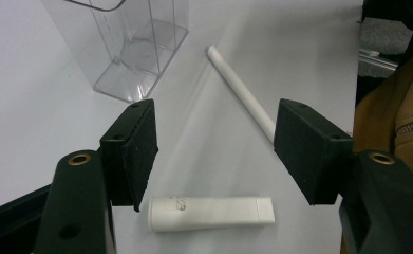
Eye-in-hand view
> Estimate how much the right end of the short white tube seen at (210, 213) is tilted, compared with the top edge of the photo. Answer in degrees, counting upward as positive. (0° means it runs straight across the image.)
2
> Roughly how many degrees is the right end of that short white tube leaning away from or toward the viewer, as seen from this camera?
Away by 7°
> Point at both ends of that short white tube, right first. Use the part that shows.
(272, 211) and (148, 215)
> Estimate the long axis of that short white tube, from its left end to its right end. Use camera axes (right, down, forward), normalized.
(0.99, 0.00, 0.11)
